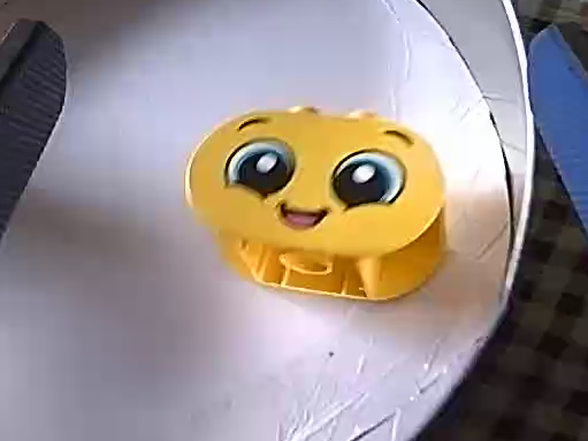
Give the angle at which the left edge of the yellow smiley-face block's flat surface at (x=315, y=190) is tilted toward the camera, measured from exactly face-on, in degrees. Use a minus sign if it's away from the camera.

-13

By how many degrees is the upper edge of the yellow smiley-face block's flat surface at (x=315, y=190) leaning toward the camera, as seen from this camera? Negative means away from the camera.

-24

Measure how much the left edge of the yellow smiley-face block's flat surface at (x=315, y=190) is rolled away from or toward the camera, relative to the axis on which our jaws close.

away by 14 degrees

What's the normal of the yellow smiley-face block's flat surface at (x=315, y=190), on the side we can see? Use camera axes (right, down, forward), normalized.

(-0.24, -0.36, -0.90)

